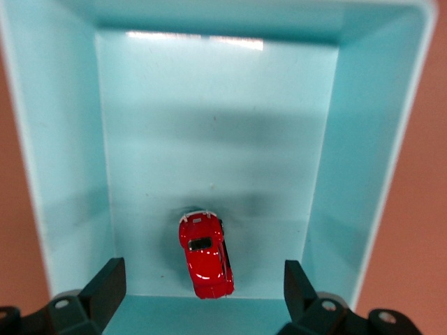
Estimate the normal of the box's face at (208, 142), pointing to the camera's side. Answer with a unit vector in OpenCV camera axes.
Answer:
x=0.02, y=0.31, z=-0.95
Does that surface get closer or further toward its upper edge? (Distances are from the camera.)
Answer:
closer
